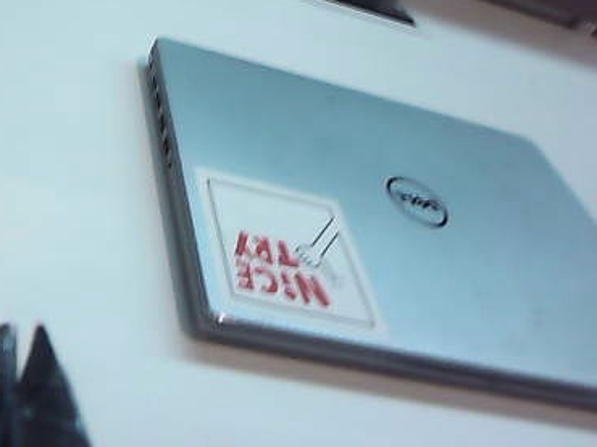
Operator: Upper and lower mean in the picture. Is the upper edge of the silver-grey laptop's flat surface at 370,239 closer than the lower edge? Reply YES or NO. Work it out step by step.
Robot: Normal (right, down, forward): [0.48, -0.66, -0.58]
Result: NO
